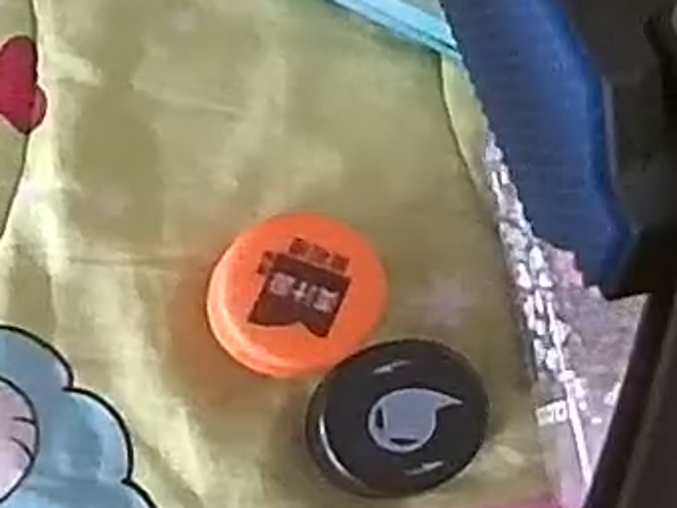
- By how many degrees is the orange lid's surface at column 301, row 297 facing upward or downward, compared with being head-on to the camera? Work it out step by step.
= Normal (right, down, forward): x=0.22, y=-0.19, z=-0.96
Result: Up by 9°
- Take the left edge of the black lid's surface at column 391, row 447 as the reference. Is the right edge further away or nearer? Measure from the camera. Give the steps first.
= Normal (right, down, forward): x=0.17, y=-0.25, z=-0.96
Result: Further away
